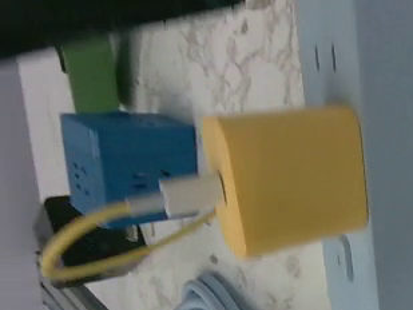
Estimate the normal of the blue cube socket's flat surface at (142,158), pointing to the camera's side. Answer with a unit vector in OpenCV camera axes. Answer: [0.43, 0.12, -0.90]
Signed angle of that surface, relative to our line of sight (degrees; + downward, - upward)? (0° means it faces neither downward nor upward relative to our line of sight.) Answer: 7
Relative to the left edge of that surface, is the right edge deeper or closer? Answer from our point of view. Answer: Deeper.
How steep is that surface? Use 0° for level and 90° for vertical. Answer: 89 degrees.
